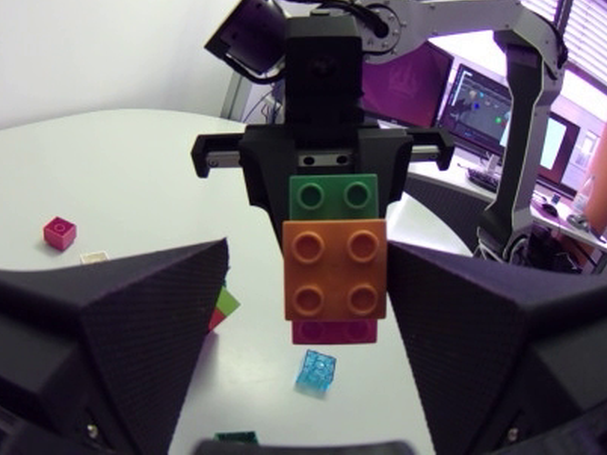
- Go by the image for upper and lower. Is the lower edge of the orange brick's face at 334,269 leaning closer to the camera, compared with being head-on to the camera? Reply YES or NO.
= NO
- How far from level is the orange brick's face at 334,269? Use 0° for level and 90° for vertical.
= 68°
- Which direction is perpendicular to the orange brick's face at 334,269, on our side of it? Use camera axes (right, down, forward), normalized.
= (-0.06, 0.10, -0.99)
